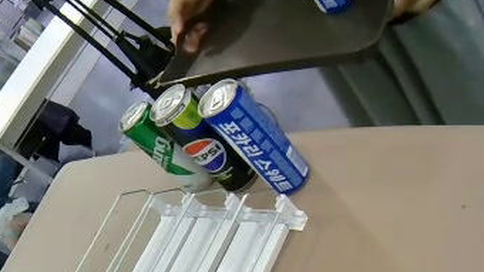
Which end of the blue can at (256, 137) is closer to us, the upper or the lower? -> Upper
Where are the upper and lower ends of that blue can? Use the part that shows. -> (210, 88) and (299, 189)
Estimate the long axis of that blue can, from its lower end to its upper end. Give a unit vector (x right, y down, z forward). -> [-0.61, -0.67, -0.44]
